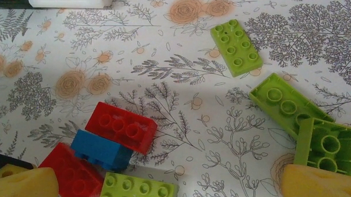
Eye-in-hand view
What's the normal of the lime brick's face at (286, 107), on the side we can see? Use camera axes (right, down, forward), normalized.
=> (-0.26, -0.36, -0.90)
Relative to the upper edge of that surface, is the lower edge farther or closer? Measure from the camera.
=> closer
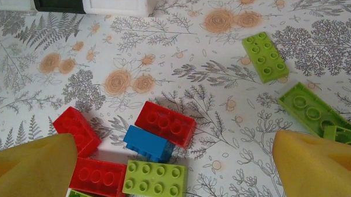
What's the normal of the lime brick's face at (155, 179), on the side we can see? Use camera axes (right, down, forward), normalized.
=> (-0.25, -0.33, -0.91)
